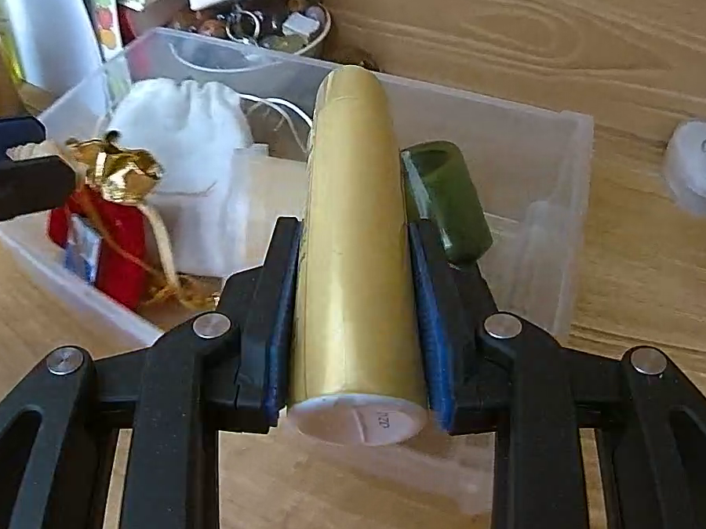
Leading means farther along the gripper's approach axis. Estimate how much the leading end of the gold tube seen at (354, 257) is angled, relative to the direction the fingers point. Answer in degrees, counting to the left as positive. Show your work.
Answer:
Ends: upper (348, 66); lower (360, 447)
Axis, lower to upper (right, down, forward): [-0.02, -0.83, 0.55]
Fingers: [-0.01, -0.53, 0.85]
Result: 1
